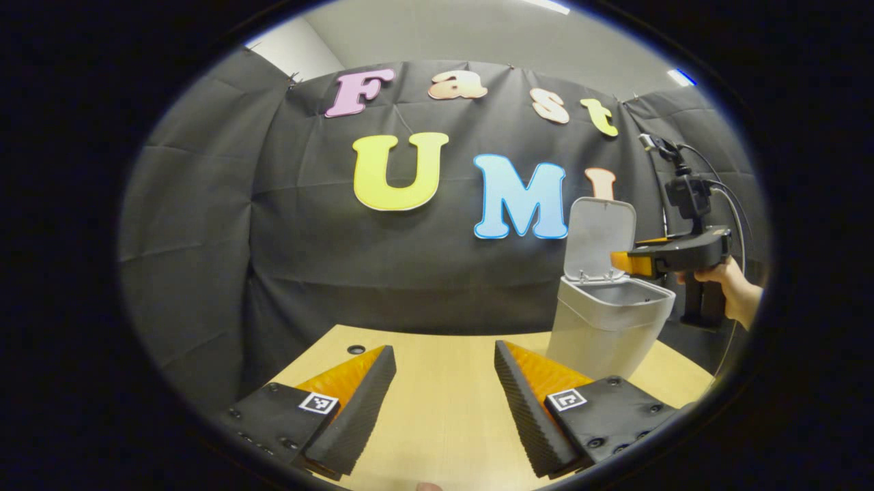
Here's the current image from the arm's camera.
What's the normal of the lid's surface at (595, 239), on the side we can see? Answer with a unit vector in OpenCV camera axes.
x=-0.14, y=0.15, z=-0.98
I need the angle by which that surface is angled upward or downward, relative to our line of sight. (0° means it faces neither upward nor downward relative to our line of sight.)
8 deg downward.
